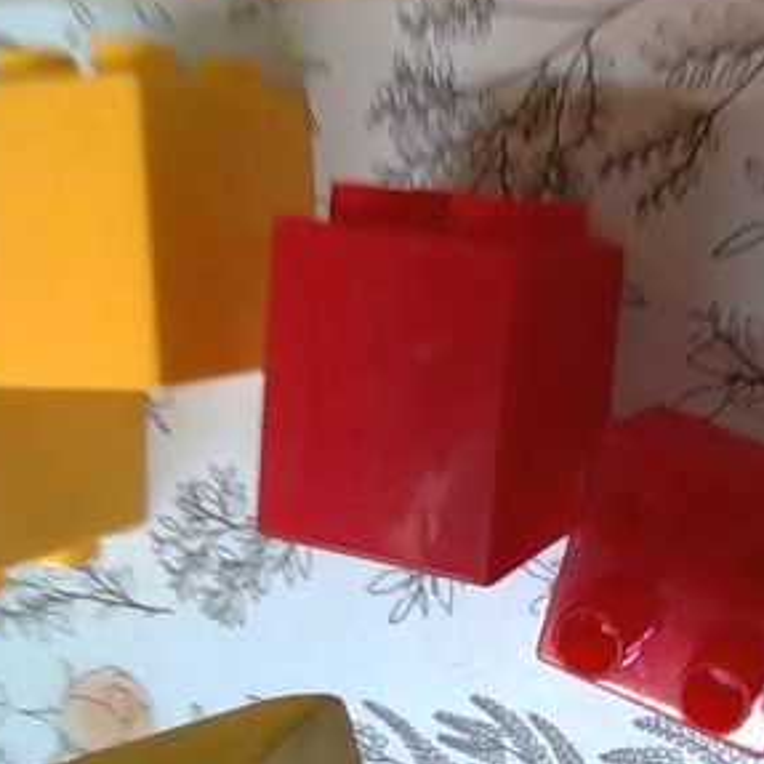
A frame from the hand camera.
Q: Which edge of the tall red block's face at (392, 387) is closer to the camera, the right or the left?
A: the right edge
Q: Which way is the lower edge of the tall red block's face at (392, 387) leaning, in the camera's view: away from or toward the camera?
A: away from the camera
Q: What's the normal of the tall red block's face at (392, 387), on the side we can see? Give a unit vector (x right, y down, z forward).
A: [-0.54, 0.13, -0.83]
